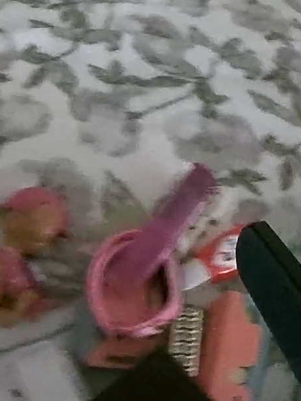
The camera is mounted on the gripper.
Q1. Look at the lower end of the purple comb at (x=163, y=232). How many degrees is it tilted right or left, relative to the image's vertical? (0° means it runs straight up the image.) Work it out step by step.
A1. Ends: lower (x=113, y=291); upper (x=210, y=170)
Result: Left by 39°

